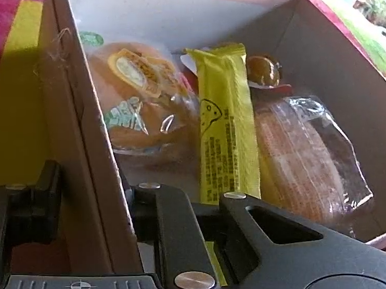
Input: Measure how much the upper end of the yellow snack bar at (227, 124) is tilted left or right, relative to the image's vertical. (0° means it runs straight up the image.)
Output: Left by 4 deg.
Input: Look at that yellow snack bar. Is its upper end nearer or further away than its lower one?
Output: Further away.
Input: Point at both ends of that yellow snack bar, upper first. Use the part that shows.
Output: (219, 45) and (230, 203)
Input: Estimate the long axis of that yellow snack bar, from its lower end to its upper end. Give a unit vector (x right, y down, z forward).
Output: [-0.02, -0.90, 0.43]
